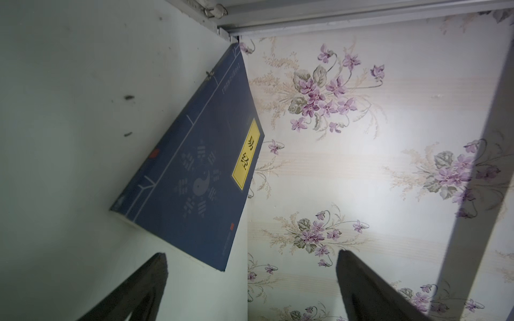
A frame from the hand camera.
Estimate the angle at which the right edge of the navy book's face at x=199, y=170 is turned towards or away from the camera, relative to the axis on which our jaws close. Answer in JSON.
{"direction": "away", "degrees": 69}
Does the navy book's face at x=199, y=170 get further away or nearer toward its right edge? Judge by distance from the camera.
Further away.
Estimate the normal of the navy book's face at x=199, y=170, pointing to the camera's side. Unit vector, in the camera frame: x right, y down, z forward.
(0.94, 0.05, -0.34)
